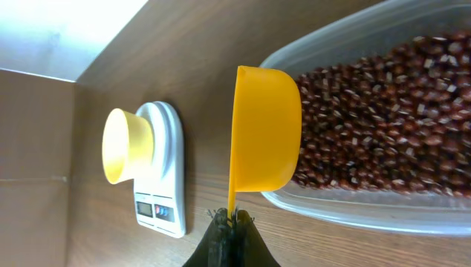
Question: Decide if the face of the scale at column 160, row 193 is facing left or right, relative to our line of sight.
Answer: left

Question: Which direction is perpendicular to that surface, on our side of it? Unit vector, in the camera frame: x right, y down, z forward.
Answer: x=-0.69, y=0.06, z=-0.72

